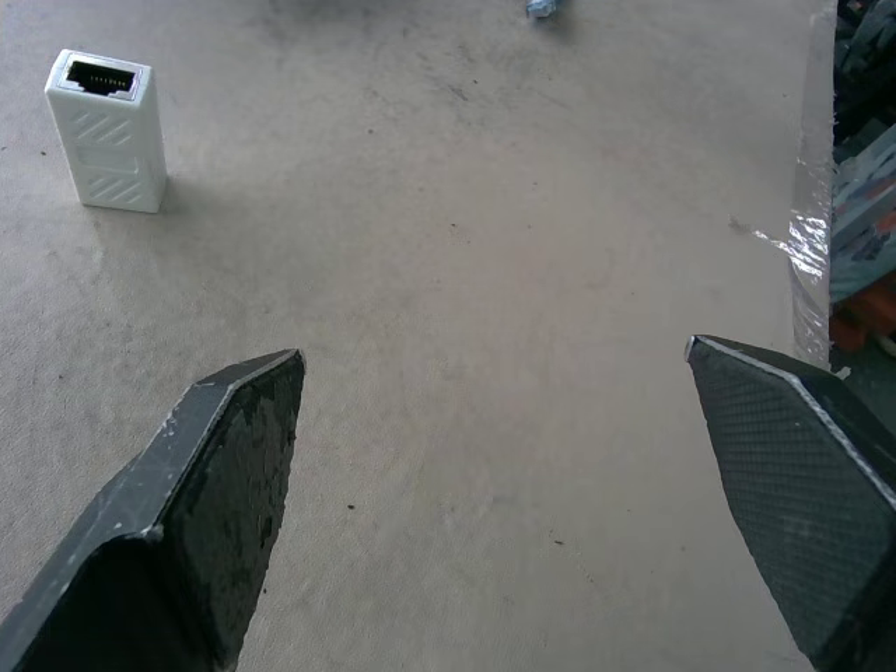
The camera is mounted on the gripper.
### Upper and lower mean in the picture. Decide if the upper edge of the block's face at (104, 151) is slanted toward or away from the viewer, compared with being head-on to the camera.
Toward.

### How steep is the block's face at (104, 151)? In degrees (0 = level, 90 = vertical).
88 deg.

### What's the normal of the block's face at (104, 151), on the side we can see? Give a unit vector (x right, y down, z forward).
x=0.16, y=0.82, z=-0.55

